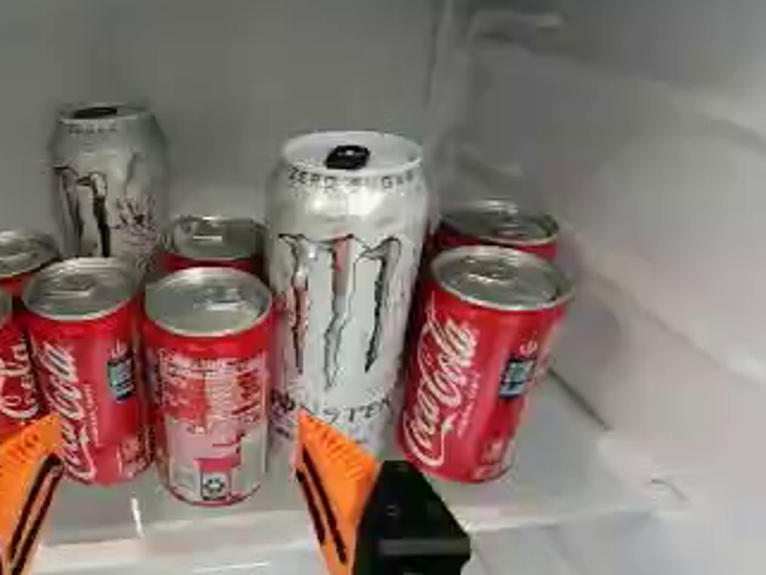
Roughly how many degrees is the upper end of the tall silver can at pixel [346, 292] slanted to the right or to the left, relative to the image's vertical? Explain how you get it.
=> Ends: upper [363, 132]; lower [331, 444]
Result: to the right by 6°
